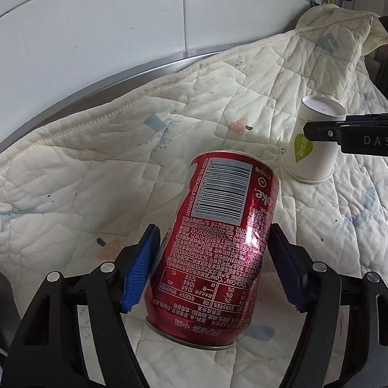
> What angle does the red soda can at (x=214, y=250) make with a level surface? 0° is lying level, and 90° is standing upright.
10 deg
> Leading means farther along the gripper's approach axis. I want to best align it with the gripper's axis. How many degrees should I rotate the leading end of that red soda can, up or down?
turn it 44 deg down
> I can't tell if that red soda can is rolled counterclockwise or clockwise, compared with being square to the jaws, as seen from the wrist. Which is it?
clockwise
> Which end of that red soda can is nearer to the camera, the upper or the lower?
lower
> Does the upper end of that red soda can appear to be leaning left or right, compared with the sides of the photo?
right
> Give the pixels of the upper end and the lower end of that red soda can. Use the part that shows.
(x=239, y=152) and (x=187, y=345)
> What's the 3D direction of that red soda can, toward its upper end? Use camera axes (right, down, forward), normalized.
x=0.30, y=-0.87, z=0.39
